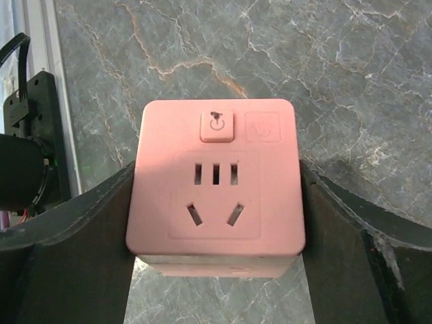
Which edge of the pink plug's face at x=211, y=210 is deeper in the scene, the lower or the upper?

upper

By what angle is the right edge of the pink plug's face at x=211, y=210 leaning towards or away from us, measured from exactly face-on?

5° towards

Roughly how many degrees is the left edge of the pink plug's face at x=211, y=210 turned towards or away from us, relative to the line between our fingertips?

3° away

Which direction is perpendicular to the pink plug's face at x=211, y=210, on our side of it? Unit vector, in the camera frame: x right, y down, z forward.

[-0.07, -0.36, -0.93]

